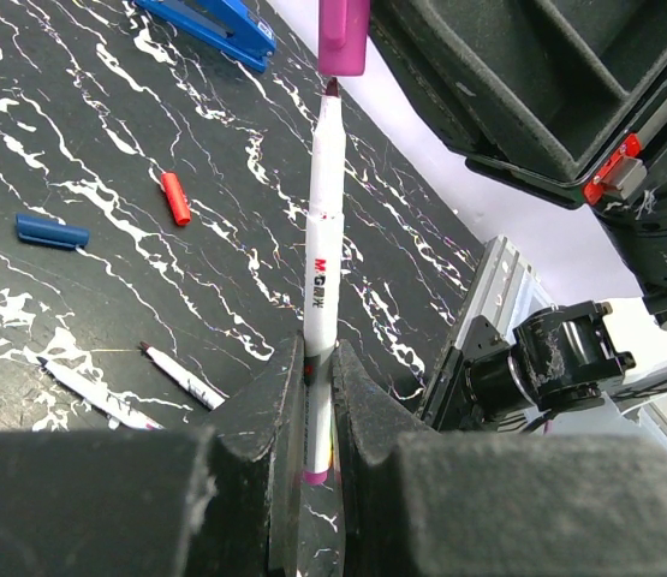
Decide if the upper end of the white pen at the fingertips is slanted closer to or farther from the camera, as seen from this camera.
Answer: Closer
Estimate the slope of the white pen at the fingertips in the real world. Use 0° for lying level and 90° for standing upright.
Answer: 46 degrees
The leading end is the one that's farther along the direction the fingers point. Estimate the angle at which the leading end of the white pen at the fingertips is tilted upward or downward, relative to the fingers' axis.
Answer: Up by 67 degrees
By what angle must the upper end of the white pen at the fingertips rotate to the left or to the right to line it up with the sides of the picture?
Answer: Turn it left by 2 degrees
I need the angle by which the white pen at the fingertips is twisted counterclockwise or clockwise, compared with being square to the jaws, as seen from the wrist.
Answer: CW by 2 degrees
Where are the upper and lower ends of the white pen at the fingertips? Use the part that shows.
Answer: <331, 78> and <313, 484>
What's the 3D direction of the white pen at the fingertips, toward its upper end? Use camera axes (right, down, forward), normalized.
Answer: x=0.05, y=-0.89, z=-0.45
